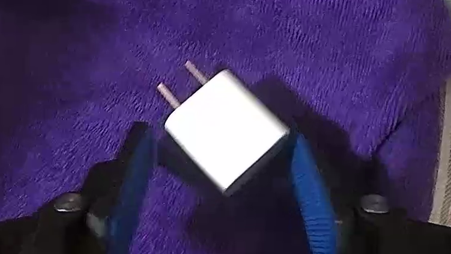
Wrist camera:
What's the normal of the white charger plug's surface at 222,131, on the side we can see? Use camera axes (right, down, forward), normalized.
(-0.18, -0.24, -0.95)
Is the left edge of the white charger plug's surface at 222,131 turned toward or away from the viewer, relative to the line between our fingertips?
away from the viewer
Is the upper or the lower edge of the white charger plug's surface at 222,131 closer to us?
the lower edge
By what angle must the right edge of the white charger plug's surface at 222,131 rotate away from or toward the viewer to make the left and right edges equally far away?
turn it 11 deg away from the viewer
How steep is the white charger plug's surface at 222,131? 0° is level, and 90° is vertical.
5 deg
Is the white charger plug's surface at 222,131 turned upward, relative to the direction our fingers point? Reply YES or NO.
YES
